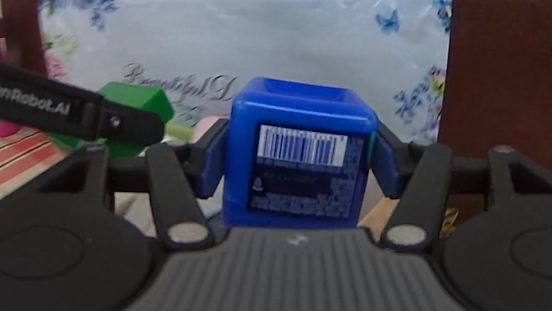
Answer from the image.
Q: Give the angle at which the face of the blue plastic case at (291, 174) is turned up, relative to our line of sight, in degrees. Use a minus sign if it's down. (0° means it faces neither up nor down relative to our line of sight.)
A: -20
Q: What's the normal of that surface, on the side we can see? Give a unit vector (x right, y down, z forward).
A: [-0.03, 0.30, -0.95]
